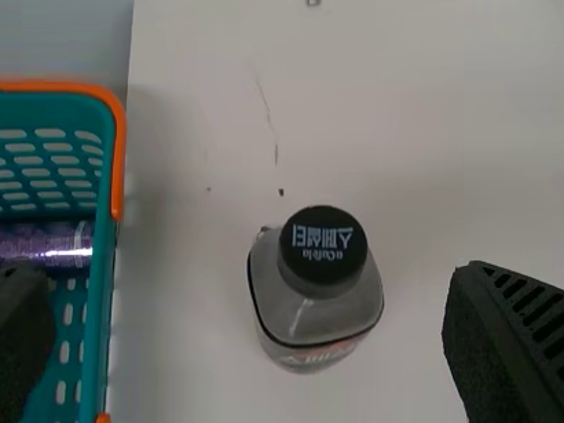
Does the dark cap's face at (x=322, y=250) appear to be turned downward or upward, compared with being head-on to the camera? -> Up.
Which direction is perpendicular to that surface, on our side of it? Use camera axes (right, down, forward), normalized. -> (0.03, -0.44, -0.90)
